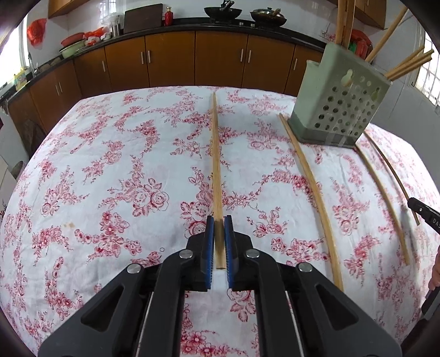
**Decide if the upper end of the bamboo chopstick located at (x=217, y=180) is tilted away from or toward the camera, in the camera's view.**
Away from the camera

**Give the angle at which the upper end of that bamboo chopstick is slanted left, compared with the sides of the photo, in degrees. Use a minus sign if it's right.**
2

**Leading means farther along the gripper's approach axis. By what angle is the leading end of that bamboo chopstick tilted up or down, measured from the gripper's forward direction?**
Up by 36°

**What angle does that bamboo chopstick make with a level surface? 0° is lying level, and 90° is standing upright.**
1°

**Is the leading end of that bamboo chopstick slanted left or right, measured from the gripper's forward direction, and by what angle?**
Left by 3°

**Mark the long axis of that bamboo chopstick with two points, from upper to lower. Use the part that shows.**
(x=213, y=92) and (x=220, y=269)

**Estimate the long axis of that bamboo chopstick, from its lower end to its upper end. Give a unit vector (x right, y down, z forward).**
x=-0.04, y=-0.78, z=0.63

